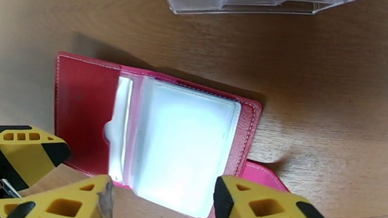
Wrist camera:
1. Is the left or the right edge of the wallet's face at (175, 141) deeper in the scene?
left
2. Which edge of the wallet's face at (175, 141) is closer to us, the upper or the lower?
upper
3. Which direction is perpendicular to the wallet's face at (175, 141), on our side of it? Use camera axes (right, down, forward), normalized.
x=-0.29, y=0.26, z=-0.92
